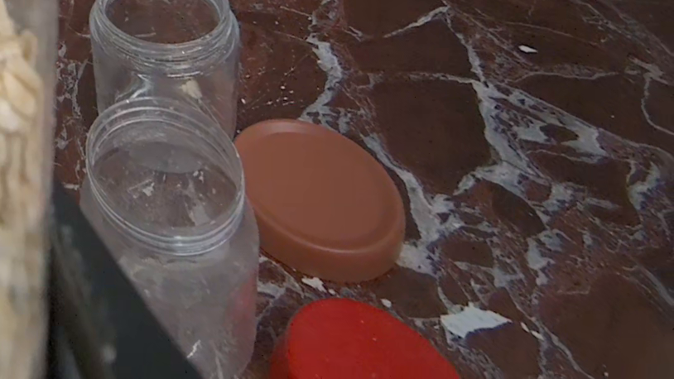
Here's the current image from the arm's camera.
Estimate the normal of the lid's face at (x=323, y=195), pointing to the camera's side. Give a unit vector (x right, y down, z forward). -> [0.18, -0.57, -0.80]
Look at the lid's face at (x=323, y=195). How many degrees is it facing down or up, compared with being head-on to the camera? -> up by 35 deg
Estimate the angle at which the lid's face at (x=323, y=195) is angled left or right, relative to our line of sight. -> right by 12 deg
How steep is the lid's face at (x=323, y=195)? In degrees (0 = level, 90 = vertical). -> 2 deg
